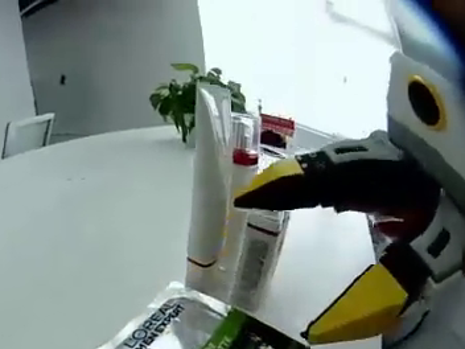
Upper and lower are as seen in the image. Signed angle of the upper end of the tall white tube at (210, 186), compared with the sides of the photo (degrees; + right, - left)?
4

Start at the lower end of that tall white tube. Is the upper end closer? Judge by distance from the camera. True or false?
True.

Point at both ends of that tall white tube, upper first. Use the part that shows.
(212, 84) and (198, 290)

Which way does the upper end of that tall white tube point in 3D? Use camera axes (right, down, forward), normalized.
(0.13, -0.96, -0.23)

